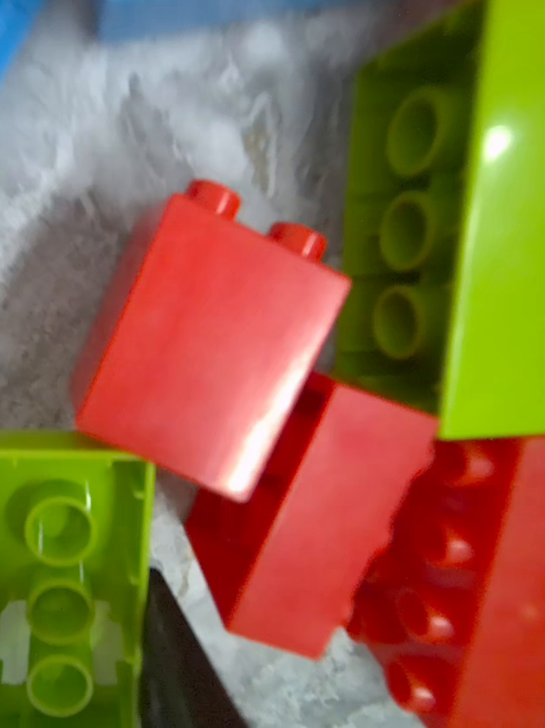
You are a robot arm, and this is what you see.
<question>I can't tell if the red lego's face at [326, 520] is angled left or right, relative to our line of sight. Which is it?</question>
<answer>right</answer>
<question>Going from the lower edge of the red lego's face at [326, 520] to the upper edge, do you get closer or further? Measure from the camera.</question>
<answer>closer</answer>
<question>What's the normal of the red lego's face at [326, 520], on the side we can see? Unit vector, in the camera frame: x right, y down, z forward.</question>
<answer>x=0.39, y=0.27, z=-0.88</answer>
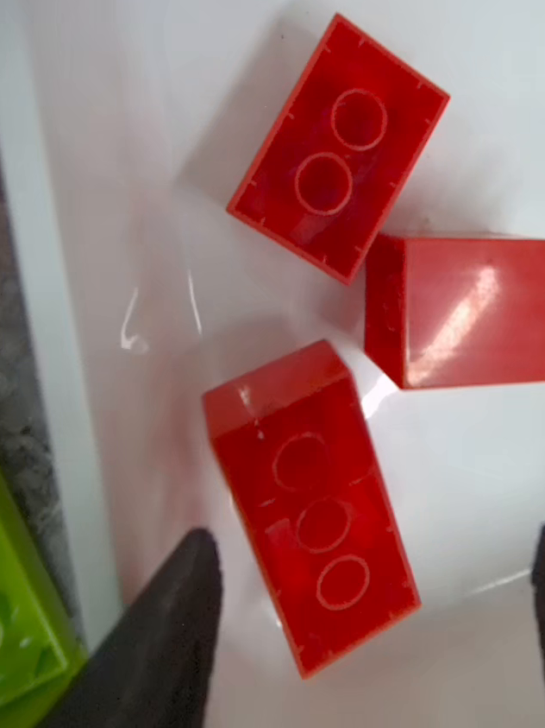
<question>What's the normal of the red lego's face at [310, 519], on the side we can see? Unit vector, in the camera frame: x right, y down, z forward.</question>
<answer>x=0.17, y=0.26, z=-0.95</answer>
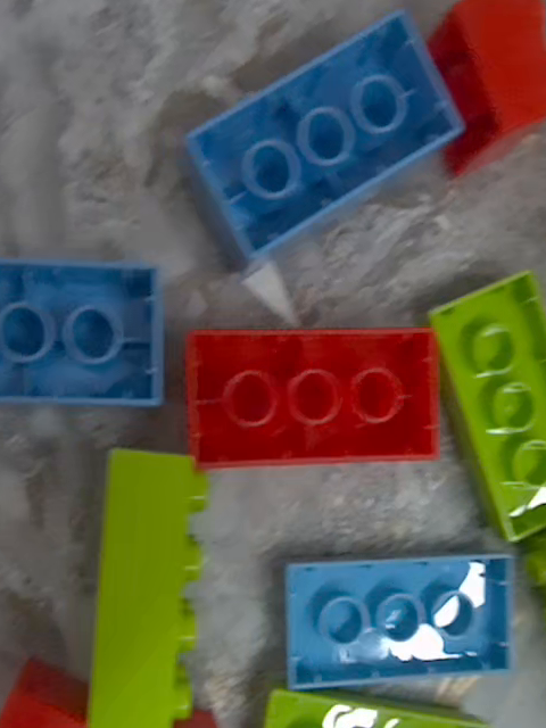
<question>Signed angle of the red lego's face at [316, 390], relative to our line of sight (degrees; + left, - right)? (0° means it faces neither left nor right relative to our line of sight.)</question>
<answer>-13</answer>
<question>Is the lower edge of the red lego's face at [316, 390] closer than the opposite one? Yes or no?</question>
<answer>yes</answer>
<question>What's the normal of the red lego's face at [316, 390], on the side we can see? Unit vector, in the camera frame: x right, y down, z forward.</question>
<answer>x=0.17, y=-0.18, z=-0.97</answer>
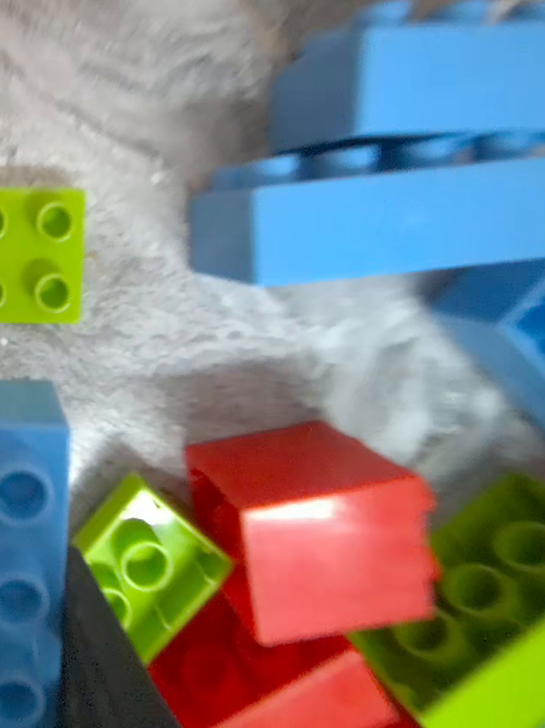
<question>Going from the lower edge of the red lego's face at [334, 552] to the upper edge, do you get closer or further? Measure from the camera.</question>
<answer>closer</answer>
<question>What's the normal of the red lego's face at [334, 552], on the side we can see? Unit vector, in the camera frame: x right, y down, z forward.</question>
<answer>x=0.45, y=0.23, z=-0.86</answer>
